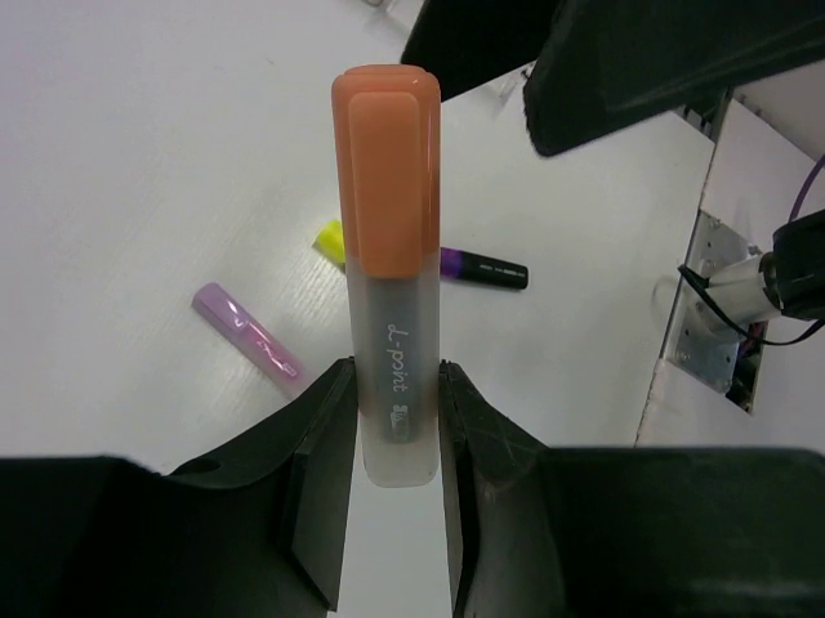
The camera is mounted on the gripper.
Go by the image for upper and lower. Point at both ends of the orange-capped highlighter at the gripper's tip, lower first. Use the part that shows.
[401, 486] and [385, 66]

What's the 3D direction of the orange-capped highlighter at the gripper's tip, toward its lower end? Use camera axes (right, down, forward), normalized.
[0.02, 0.88, 0.48]

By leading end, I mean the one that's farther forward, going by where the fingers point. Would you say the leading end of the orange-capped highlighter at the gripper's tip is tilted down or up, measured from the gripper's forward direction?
Up

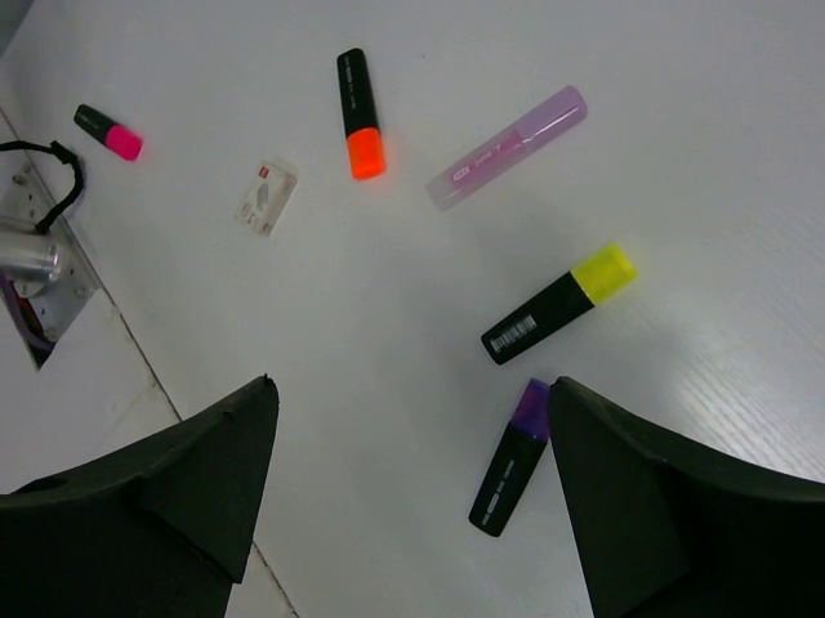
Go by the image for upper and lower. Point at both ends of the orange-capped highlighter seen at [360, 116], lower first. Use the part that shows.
[370, 178] and [348, 49]

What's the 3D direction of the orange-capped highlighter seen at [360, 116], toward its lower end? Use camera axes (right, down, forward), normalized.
[0.17, 0.97, -0.19]

